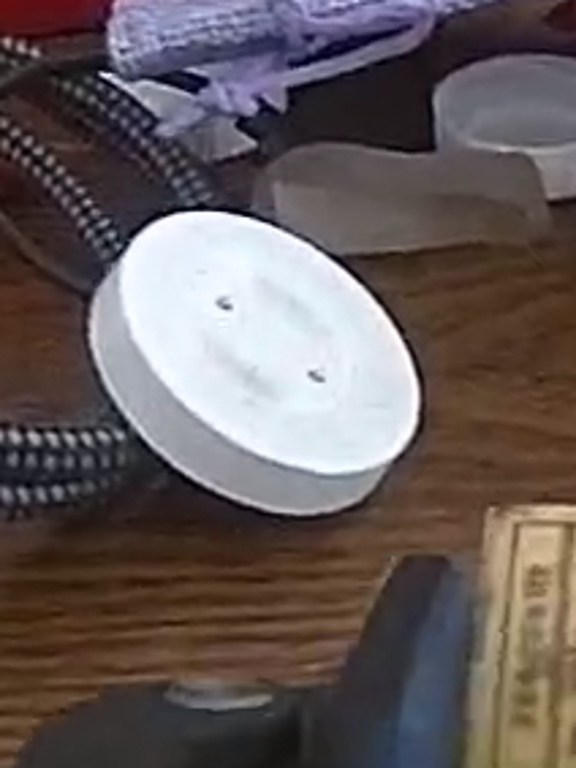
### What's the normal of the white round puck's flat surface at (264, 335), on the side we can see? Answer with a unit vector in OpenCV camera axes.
x=0.49, y=-0.62, z=-0.62

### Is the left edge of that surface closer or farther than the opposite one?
closer

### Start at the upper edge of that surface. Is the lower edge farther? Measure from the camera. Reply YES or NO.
NO

